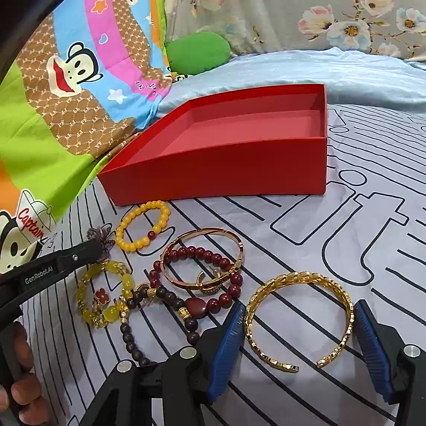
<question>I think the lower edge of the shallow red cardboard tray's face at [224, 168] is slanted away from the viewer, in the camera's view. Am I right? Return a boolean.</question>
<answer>True</answer>
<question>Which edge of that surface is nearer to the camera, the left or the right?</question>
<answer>The right edge</answer>
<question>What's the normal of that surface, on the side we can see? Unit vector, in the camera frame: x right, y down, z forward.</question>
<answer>(-0.31, 0.70, -0.64)</answer>
